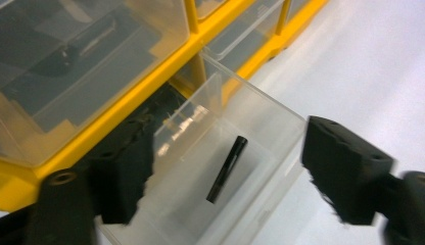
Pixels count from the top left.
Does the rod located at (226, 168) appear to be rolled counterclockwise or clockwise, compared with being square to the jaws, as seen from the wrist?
Clockwise
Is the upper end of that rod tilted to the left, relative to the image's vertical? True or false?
False
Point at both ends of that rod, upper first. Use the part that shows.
(243, 137) and (209, 201)
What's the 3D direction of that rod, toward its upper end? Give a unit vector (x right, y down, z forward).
[0.48, -0.86, 0.19]
